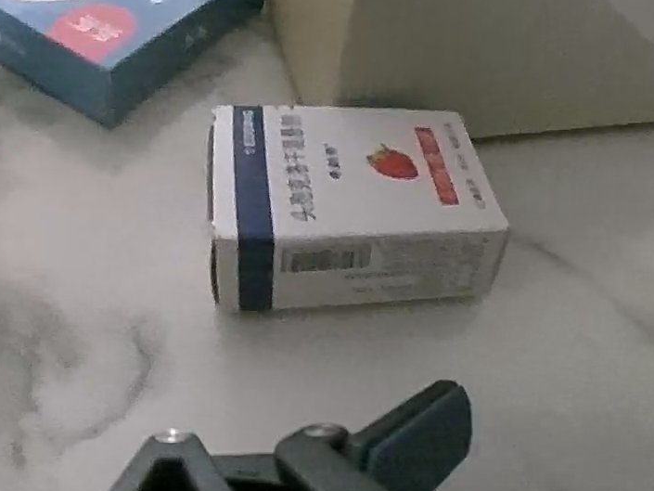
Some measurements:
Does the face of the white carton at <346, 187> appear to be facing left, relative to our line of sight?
no

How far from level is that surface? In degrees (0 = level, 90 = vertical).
1 deg

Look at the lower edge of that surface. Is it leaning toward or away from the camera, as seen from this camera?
toward

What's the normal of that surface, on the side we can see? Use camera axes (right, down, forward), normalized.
x=0.09, y=-0.69, z=-0.72

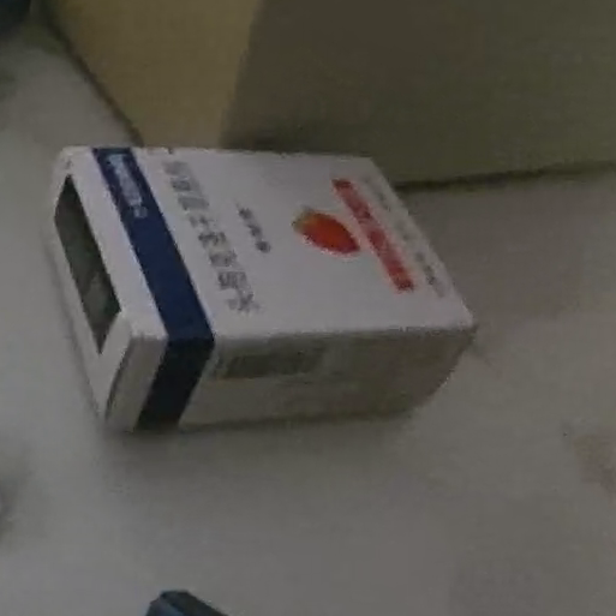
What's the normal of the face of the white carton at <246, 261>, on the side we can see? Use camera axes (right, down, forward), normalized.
x=0.37, y=-0.68, z=-0.64

